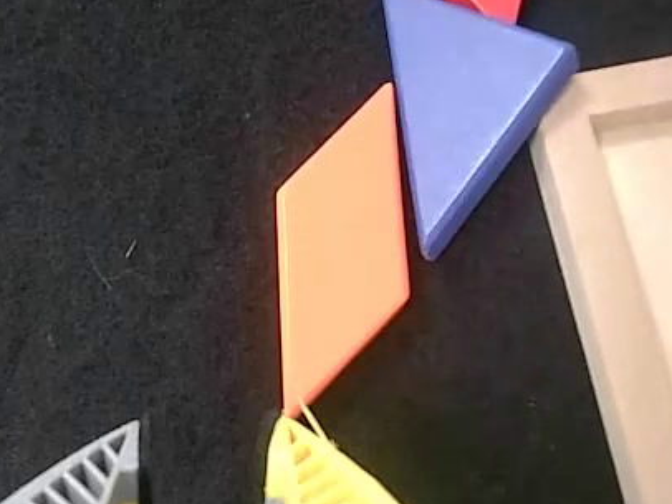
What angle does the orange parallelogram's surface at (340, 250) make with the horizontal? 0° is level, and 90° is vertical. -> 5°
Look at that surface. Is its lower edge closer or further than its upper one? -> closer
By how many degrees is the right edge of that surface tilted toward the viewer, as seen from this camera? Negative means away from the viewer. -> 2
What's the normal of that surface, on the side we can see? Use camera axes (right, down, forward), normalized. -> x=-0.04, y=-0.41, z=-0.91
